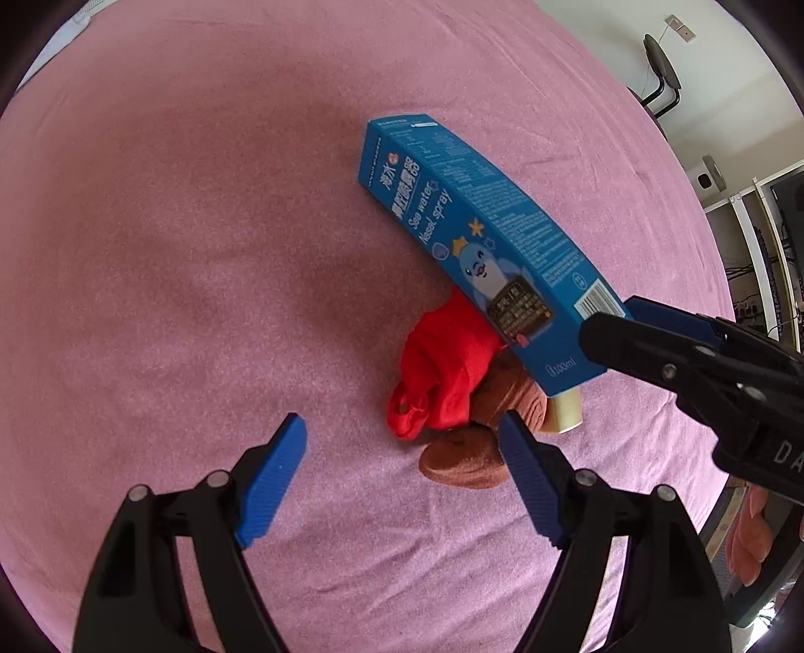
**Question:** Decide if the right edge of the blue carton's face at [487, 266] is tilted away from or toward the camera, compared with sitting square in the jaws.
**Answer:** Toward.

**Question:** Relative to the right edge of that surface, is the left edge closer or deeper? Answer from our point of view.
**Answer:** Deeper.

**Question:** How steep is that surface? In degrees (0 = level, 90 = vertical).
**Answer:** 75 degrees.

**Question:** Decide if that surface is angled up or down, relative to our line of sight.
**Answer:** Down.

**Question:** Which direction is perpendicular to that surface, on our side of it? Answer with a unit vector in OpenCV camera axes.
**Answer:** (-0.74, 0.40, -0.54)

